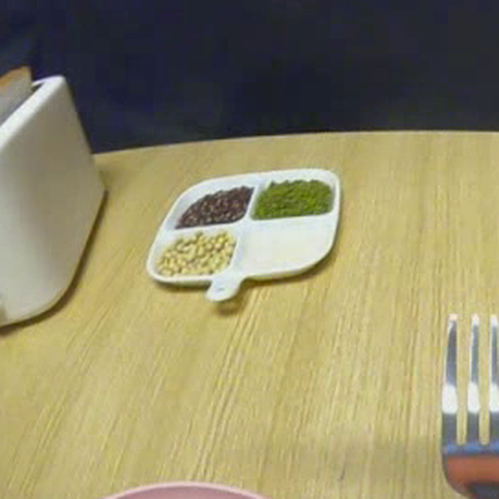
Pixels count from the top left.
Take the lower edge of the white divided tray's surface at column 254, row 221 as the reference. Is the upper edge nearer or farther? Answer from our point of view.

Farther.

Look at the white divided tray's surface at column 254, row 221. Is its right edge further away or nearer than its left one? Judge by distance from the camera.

Nearer.

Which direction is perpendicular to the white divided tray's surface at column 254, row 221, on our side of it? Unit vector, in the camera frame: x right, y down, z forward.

[-0.21, -0.78, -0.59]

